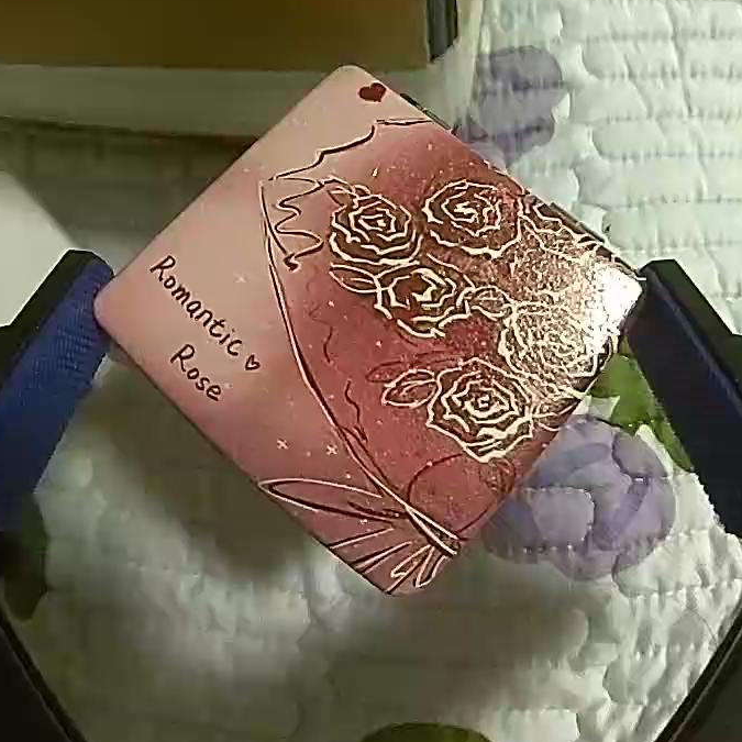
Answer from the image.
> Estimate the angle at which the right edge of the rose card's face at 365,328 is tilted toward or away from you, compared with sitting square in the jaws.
Away by 1 degree.
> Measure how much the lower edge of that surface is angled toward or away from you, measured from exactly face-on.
Toward by 12 degrees.
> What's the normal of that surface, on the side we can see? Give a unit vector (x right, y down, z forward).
[0.02, -0.15, -0.99]
